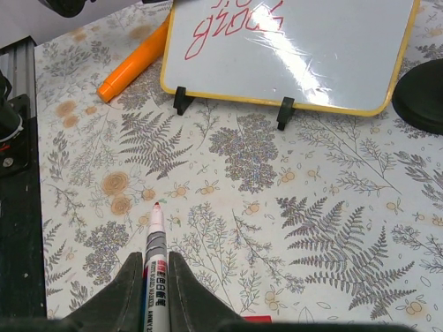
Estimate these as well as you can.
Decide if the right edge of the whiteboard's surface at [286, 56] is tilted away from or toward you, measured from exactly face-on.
toward me
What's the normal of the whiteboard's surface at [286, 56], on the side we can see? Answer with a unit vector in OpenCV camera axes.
[-0.29, -0.04, -0.96]
